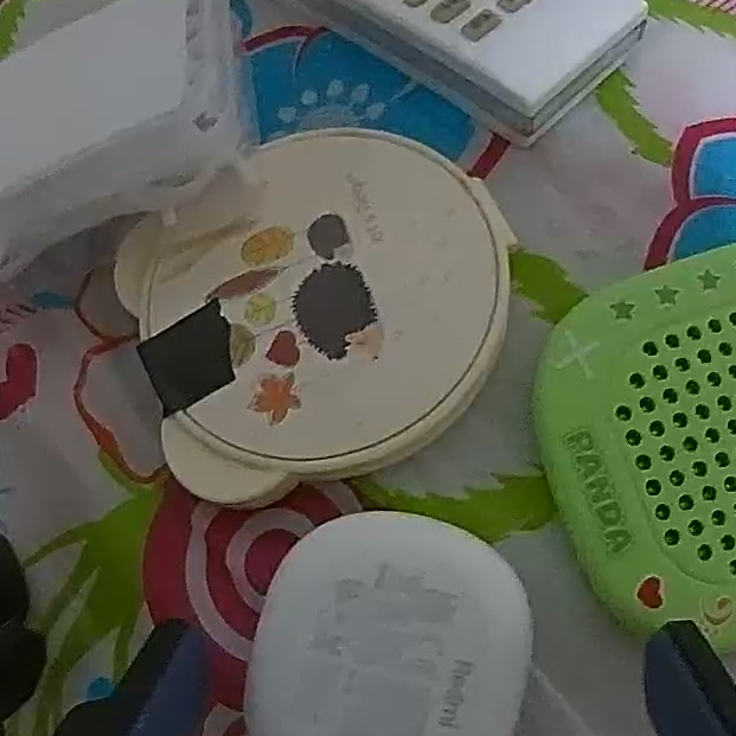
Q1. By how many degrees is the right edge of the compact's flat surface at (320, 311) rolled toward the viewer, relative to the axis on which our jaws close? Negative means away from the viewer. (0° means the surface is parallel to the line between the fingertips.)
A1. 6

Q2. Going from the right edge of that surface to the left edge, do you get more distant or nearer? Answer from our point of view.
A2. more distant

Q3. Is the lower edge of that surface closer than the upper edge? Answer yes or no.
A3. yes

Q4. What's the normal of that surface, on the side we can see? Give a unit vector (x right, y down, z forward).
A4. [-0.17, -0.31, -0.94]

